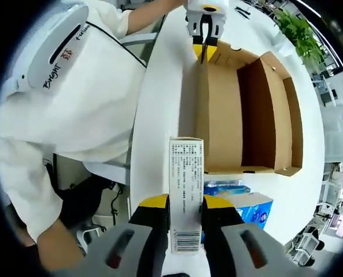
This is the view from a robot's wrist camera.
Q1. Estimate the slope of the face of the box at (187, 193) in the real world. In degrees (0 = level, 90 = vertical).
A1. 10 degrees

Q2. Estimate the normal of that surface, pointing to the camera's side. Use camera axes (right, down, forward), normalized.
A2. (-0.09, -0.20, -0.98)

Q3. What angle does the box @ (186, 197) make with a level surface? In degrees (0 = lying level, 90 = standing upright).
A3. 5 degrees

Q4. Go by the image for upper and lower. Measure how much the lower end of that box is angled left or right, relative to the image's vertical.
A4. right by 1 degree

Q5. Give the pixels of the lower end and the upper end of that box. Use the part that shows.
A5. (186, 254) and (185, 138)

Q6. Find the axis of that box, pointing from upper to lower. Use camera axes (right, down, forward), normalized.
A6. (0.00, 0.98, -0.20)

